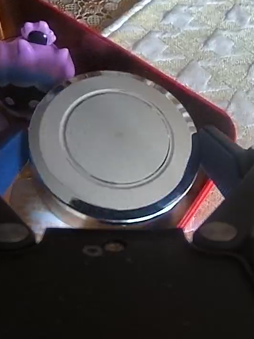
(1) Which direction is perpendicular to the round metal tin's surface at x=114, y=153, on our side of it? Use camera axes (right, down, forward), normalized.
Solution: x=0.12, y=-0.34, z=-0.93
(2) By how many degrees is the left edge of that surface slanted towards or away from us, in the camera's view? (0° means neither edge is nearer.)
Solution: 6 degrees towards us.
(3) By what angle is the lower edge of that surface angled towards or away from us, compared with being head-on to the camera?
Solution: 23 degrees towards us.
